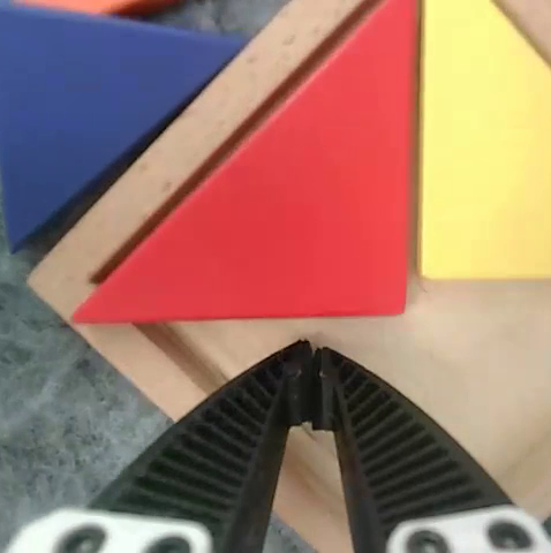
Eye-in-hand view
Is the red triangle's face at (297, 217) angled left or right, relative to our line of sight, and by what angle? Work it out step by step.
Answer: Normal (right, down, forward): [-0.06, 0.15, -0.99]
Result: 1 degree left
